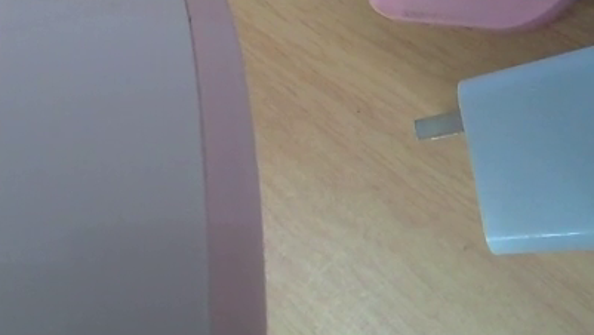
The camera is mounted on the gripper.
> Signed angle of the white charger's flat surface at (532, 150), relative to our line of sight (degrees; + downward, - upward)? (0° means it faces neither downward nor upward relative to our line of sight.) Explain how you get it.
Normal (right, down, forward): x=-0.48, y=0.04, z=-0.87
Result: 1
